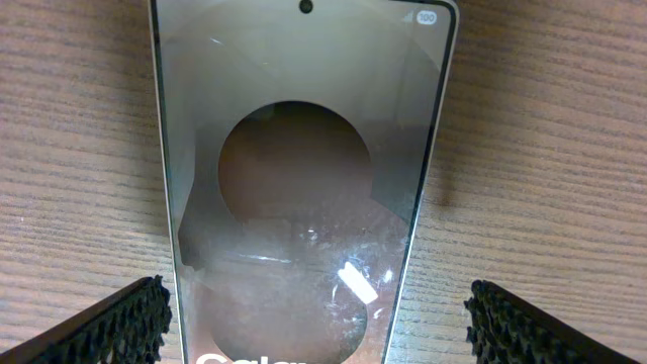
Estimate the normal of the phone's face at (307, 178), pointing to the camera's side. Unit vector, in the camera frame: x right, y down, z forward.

(0.05, 0.39, -0.92)

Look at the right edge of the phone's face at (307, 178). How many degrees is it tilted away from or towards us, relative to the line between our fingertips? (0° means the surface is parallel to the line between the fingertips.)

Away by 3 deg

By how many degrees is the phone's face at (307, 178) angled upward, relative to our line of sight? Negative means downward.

-22

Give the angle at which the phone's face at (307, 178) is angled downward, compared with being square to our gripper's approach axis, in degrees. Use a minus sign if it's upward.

-3

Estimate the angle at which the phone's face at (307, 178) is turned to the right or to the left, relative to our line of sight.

0 deg

